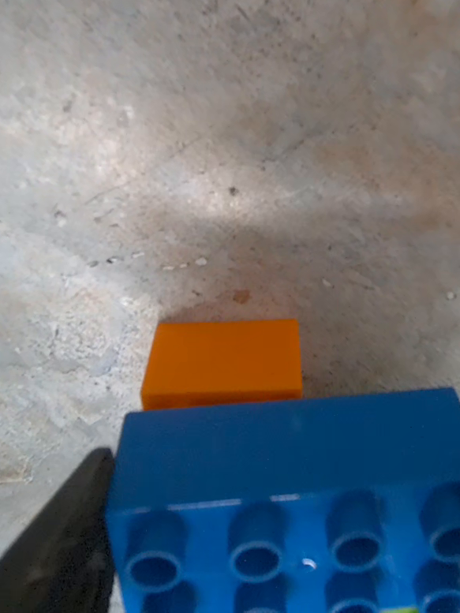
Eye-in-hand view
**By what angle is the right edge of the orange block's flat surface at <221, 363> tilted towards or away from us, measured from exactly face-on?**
towards us by 4 degrees

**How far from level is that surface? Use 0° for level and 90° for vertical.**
86 degrees

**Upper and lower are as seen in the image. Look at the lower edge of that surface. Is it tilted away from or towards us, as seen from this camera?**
towards us

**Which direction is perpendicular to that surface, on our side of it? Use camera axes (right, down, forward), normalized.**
x=-0.04, y=-0.82, z=-0.58

